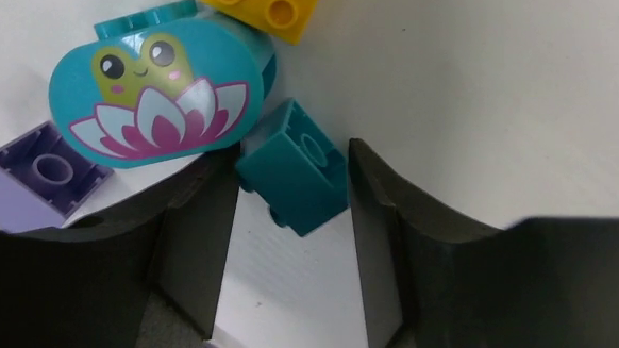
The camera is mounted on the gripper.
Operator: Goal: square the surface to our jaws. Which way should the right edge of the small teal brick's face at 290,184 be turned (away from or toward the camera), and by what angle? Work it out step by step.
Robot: Normal (right, down, forward): x=-0.02, y=0.48, z=-0.88
Line between the fingertips: x=1.00, y=0.00, z=-0.01
Result: turn it away from the camera by 1 deg
